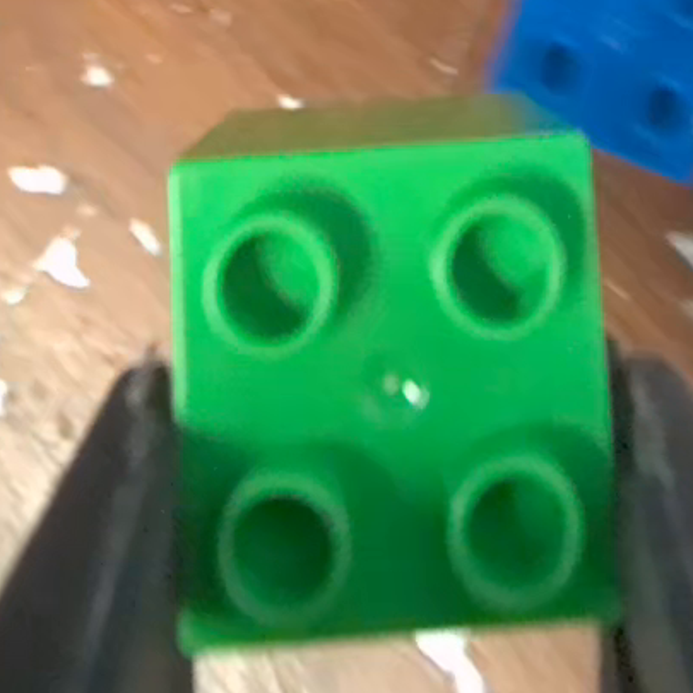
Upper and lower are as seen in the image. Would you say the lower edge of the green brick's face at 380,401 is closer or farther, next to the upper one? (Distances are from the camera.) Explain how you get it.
Normal (right, down, forward): x=-0.01, y=0.29, z=-0.96
Result: farther
